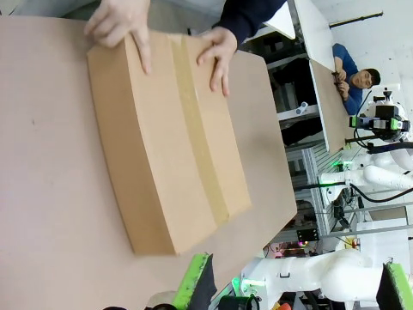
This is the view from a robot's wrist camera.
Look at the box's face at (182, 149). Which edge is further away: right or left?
right
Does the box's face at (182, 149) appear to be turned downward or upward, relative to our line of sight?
up
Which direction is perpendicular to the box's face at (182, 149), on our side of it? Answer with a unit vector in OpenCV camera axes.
x=0.77, y=-0.16, z=-0.62
